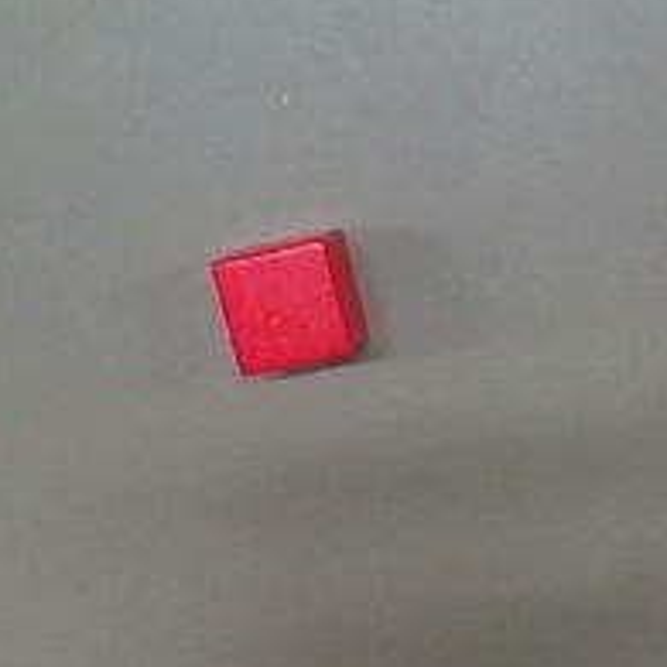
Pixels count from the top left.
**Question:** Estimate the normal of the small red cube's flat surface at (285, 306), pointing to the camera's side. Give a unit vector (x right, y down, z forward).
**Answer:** x=-0.18, y=0.15, z=-0.97

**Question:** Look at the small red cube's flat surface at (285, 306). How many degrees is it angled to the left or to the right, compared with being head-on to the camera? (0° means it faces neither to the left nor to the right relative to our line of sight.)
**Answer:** left by 12 degrees

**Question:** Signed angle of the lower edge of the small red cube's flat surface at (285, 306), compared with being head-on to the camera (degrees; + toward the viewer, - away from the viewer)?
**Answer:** -8

